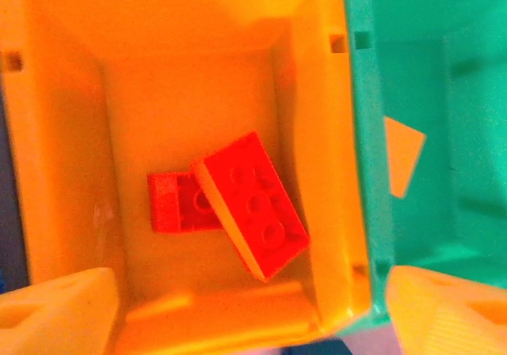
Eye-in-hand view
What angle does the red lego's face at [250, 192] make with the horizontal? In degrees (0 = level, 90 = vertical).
19 deg
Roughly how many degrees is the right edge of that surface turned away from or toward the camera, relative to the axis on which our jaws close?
25 deg away from the camera
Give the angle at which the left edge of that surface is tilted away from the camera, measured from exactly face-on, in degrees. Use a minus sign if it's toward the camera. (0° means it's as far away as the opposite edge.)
-26
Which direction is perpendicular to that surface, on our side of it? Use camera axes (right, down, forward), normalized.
x=0.44, y=-0.11, z=-0.89
